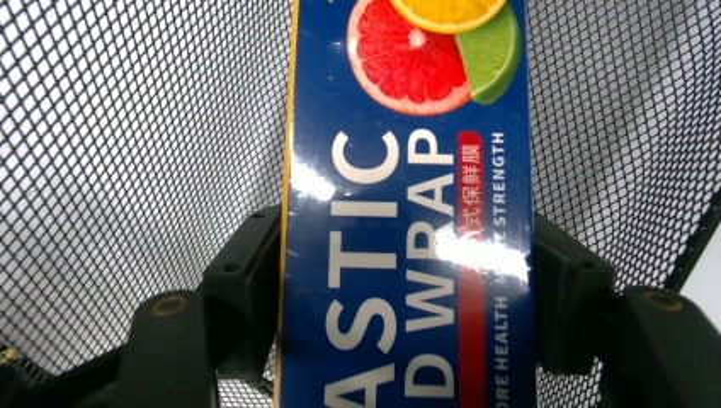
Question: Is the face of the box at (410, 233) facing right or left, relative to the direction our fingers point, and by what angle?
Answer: 2 deg left.

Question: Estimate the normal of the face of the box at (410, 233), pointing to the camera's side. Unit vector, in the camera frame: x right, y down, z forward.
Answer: [-0.03, -0.11, -0.99]

